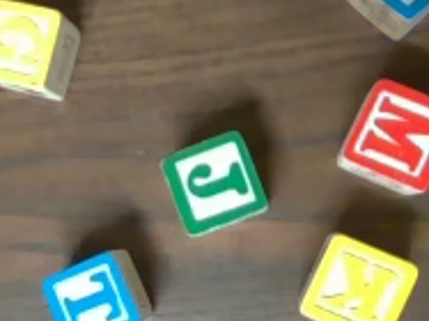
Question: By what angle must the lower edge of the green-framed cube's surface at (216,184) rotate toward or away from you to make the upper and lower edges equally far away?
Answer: turn it 4° away from me

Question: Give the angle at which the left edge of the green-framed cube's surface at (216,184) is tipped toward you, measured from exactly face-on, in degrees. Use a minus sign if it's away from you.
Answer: -5

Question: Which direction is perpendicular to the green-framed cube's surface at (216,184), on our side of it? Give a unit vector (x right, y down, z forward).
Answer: x=-0.10, y=-0.10, z=-0.99

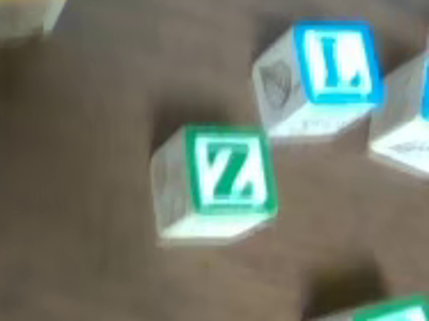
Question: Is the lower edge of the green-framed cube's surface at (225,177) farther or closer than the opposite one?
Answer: closer

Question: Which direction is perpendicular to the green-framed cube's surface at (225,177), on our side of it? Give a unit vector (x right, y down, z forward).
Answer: x=0.43, y=-0.32, z=-0.85

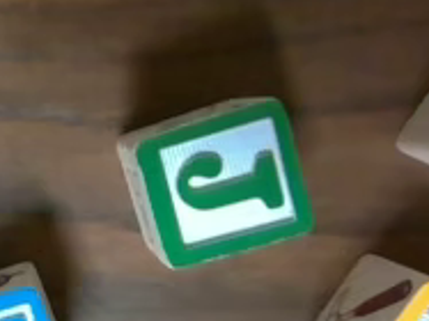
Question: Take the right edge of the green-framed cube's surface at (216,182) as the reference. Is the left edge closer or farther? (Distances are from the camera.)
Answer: closer

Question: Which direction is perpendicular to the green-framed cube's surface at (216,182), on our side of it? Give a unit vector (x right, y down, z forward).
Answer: x=0.22, y=0.07, z=-0.97

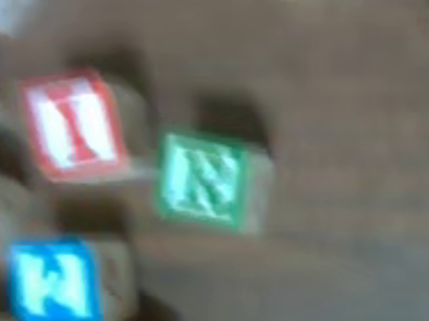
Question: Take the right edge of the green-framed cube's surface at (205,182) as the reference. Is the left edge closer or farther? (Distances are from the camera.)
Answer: farther

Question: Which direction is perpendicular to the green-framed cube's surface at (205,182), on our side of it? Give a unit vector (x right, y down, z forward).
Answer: x=-0.31, y=-0.02, z=-0.95

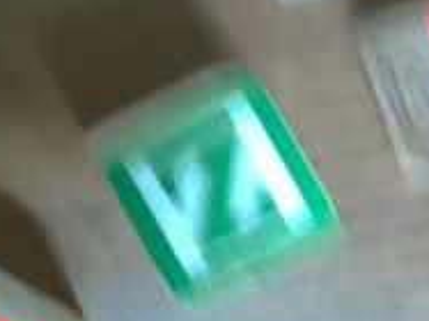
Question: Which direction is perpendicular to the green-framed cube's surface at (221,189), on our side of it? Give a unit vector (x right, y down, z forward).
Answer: x=0.17, y=0.10, z=-0.98

